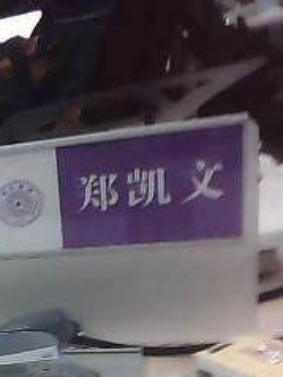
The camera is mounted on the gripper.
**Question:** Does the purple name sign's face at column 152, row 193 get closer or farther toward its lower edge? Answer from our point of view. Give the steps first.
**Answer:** Normal (right, down, forward): [0.00, 0.26, -0.97]
Result: farther

